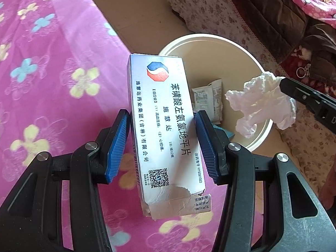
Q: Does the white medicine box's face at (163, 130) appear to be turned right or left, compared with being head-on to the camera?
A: right
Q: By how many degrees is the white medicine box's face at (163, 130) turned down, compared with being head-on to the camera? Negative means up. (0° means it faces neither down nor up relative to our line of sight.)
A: -12
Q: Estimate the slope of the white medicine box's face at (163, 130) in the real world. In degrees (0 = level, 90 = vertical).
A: 7°
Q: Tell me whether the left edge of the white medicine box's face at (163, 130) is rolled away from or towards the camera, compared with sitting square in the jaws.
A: towards
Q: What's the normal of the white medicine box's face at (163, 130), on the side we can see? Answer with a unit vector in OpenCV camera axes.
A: [0.31, -0.23, -0.92]
